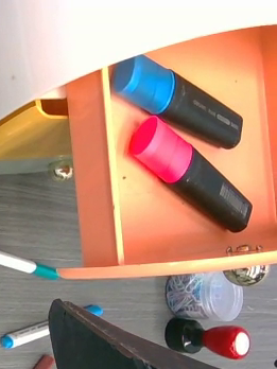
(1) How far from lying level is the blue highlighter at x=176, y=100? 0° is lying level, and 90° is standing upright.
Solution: 2°
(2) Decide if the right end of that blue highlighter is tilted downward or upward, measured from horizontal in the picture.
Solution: down
